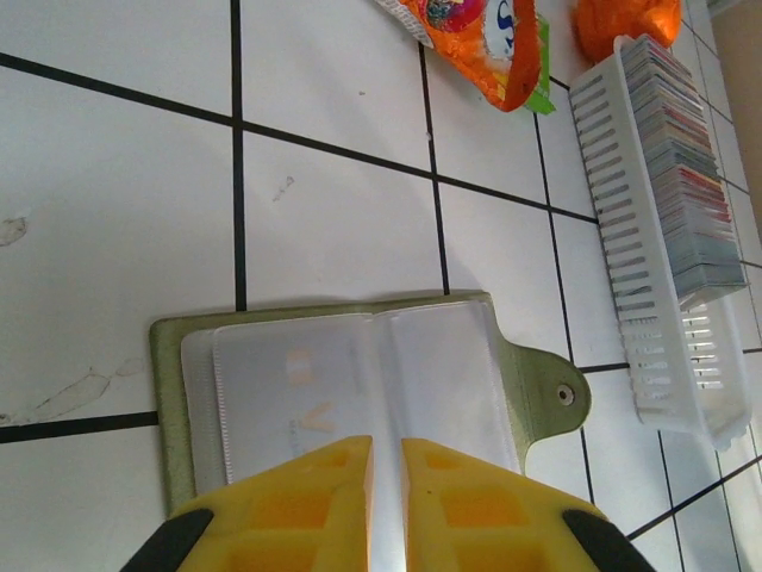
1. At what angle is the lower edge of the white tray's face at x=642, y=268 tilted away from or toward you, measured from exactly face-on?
Away by 3 degrees
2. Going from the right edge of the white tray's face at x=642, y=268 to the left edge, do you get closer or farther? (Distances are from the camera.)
Farther
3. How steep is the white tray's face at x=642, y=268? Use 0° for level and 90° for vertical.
74 degrees
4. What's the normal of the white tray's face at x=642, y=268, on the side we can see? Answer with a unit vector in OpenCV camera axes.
(-0.92, 0.06, -0.40)
